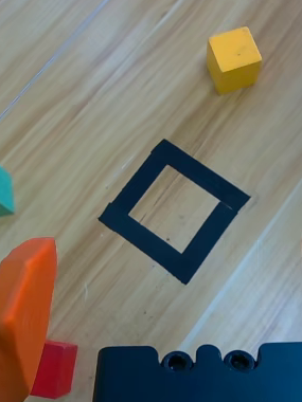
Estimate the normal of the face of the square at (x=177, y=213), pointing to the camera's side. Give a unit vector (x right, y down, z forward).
x=-0.10, y=-0.31, z=-0.95
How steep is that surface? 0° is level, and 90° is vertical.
0 degrees.
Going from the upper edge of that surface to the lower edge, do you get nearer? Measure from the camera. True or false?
True.
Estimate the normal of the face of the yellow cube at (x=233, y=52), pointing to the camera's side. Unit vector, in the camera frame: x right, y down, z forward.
x=-0.11, y=-0.31, z=-0.95
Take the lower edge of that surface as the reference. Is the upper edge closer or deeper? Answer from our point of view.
Deeper.
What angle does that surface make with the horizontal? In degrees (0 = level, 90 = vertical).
1 degree.
